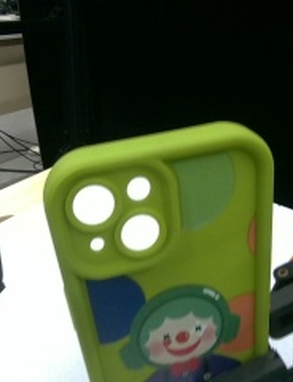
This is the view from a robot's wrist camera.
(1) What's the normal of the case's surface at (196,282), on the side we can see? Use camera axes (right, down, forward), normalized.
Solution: x=0.22, y=0.37, z=-0.90
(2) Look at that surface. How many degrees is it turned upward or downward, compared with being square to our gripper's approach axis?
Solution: 5° down
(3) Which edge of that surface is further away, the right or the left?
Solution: right
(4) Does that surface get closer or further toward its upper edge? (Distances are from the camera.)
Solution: closer
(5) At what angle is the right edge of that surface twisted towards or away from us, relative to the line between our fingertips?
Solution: 12° away
